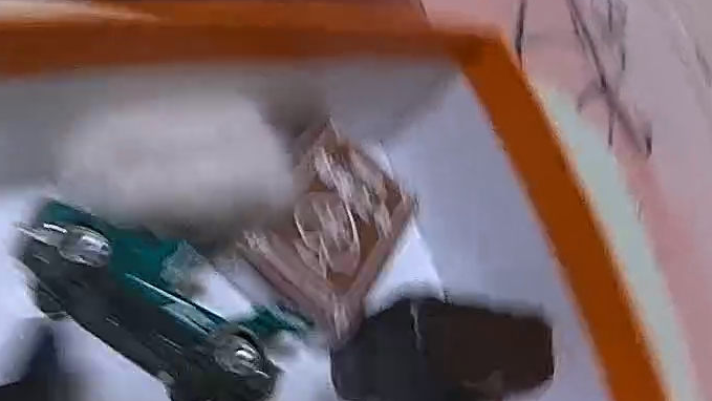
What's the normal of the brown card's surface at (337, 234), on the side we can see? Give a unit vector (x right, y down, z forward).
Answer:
x=0.53, y=-0.38, z=-0.76
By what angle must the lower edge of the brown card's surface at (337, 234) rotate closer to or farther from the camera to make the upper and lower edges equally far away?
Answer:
Turn it 23 degrees farther from the camera.
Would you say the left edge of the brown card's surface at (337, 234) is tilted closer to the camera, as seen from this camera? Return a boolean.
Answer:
True
